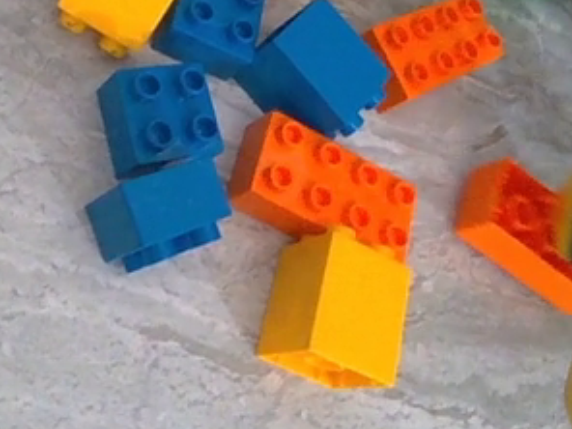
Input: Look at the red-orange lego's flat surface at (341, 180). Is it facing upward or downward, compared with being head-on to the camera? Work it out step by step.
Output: Normal (right, down, forward): x=0.52, y=-0.22, z=-0.82
Result: Up
